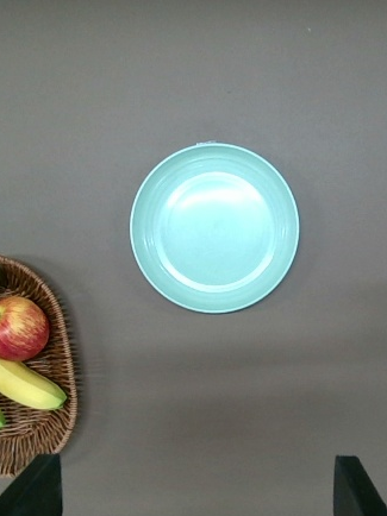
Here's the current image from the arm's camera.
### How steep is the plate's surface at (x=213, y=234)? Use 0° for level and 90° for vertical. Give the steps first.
Normal (right, down, forward): x=-0.10, y=0.03, z=-0.99
Up: x=-0.11, y=0.03, z=-0.99
Result: 1°

